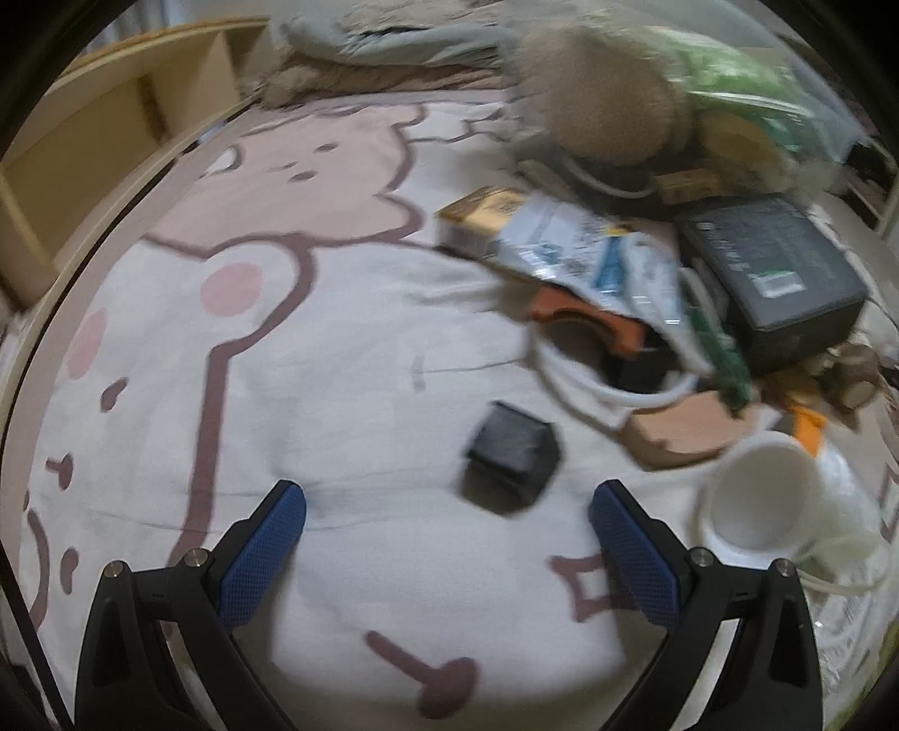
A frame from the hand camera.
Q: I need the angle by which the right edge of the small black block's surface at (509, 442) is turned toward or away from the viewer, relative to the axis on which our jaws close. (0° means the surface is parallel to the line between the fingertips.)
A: 9° toward
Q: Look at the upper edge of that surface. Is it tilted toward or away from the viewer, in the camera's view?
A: away
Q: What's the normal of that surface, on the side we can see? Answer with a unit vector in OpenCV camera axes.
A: [-0.13, -0.60, -0.79]
